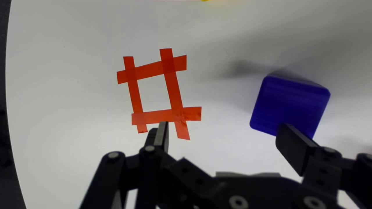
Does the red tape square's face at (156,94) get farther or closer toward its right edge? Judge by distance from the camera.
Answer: Closer.
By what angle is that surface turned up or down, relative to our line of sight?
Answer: Down by 10 degrees.
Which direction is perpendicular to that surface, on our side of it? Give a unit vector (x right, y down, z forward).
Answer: x=-0.43, y=0.18, z=-0.89
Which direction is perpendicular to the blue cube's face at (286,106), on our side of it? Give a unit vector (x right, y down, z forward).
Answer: x=-0.45, y=0.19, z=-0.87
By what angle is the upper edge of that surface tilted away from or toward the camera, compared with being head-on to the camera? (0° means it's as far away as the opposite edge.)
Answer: Toward by 11 degrees.
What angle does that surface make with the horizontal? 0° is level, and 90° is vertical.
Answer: 2 degrees.
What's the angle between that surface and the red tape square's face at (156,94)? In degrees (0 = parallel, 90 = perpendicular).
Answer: 2 degrees.
